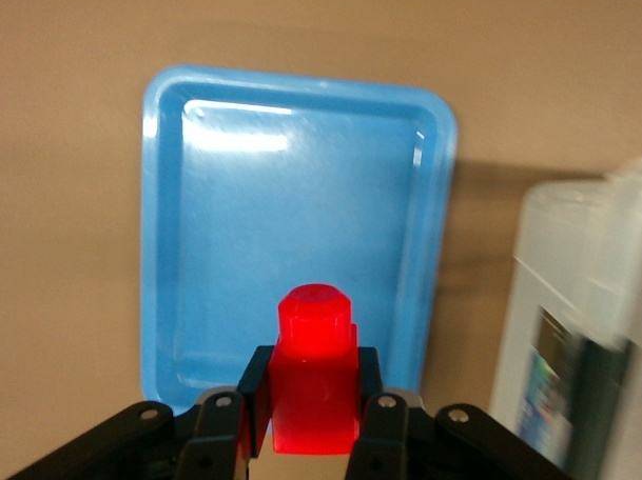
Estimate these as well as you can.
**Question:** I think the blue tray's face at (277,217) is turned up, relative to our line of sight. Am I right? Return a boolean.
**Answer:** false

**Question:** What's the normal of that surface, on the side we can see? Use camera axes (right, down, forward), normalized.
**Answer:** x=-0.05, y=0.22, z=-0.97

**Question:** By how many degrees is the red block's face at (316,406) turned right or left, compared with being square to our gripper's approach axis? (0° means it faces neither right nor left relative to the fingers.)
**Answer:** left by 2°

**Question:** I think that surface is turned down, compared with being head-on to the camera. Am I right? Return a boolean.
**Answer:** true

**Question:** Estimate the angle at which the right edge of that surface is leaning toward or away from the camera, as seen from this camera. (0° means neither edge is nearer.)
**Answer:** toward by 6°

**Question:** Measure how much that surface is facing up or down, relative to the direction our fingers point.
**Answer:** down by 5°

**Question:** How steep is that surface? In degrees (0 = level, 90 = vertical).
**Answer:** 2°

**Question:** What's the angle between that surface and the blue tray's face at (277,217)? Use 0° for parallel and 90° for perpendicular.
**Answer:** 3°

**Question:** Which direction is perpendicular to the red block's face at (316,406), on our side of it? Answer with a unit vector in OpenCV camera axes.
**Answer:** x=-0.09, y=0.19, z=-0.98

